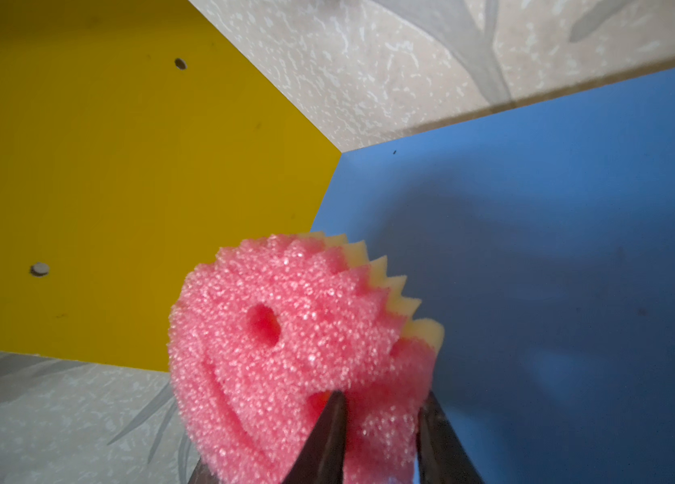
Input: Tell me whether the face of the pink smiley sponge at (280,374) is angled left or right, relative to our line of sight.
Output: Left
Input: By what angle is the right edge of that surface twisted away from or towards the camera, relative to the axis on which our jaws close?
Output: Towards the camera by 19°
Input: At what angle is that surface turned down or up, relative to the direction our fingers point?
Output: Up by 25°
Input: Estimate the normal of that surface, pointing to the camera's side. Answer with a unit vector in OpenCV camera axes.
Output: x=-0.45, y=0.03, z=-0.89
